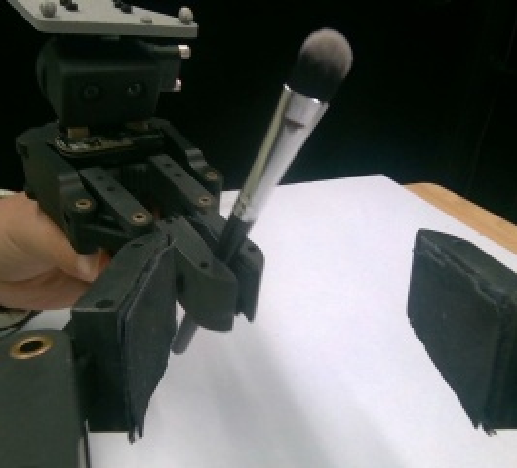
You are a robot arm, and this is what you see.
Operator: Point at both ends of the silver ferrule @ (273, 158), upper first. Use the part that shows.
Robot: (304, 92) and (243, 220)
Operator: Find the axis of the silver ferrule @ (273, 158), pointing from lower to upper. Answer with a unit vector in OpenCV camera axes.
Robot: x=0.33, y=-0.61, z=-0.72
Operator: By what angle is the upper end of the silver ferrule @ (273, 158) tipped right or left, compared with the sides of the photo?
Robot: Right by 26°
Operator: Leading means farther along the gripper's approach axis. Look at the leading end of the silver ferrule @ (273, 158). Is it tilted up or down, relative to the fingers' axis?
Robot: Down
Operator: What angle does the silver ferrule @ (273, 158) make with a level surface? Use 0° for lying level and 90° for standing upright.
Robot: 64°
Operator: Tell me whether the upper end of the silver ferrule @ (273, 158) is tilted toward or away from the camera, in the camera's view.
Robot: Toward
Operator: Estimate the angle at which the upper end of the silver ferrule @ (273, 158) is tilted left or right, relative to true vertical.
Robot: Right by 18°
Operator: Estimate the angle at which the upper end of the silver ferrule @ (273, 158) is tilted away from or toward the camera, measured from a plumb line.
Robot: Toward by 19°
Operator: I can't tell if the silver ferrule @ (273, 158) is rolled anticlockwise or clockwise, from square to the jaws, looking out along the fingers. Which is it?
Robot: Clockwise
